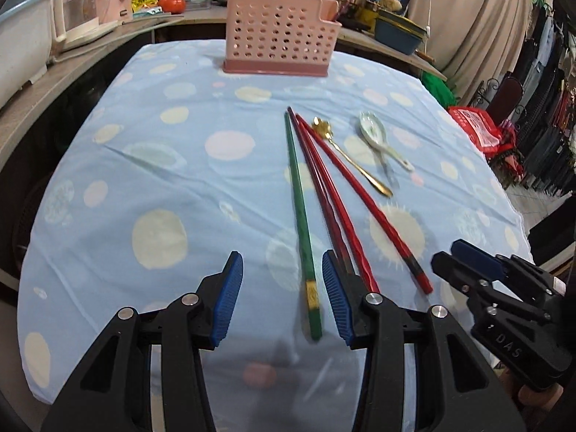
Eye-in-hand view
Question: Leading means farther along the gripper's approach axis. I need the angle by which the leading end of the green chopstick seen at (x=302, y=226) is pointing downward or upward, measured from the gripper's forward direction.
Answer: up by 38 degrees

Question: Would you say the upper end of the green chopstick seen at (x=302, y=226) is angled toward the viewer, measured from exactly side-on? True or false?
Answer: false

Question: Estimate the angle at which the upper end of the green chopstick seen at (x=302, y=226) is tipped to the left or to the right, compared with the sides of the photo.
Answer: left by 8 degrees

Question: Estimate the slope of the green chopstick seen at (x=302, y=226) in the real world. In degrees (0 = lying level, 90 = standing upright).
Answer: 1 degree

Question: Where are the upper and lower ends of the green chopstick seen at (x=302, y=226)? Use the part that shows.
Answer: (x=285, y=112) and (x=316, y=340)

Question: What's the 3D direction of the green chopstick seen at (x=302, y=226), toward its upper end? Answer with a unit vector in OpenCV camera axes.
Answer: [-0.09, -0.85, 0.52]

